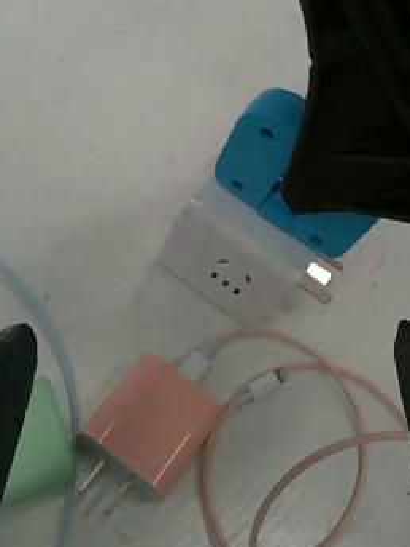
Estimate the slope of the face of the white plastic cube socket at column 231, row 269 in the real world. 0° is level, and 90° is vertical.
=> 88°.
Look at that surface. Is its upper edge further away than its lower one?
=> No.
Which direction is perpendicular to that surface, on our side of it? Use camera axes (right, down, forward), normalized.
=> x=-0.50, y=0.69, z=-0.52
